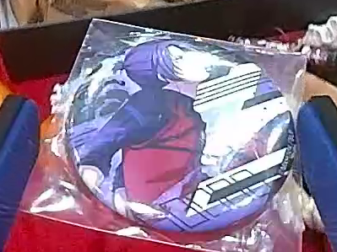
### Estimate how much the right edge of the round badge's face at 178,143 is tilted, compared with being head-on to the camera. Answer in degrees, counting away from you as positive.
4

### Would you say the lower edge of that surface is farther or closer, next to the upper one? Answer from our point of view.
closer

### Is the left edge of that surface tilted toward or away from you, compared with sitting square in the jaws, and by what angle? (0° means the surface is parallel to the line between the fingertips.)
2 deg toward

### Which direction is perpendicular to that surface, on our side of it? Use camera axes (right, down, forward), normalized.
[0.05, -0.48, -0.88]

